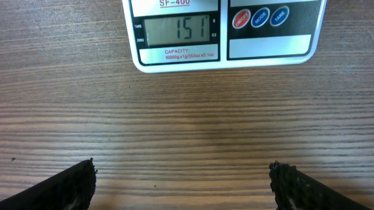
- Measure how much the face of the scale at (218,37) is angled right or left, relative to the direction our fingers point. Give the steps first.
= Normal (right, down, forward): (-0.01, 0.41, -0.91)
Fingers: (0.01, -0.44, 0.90)
Result: 0 degrees
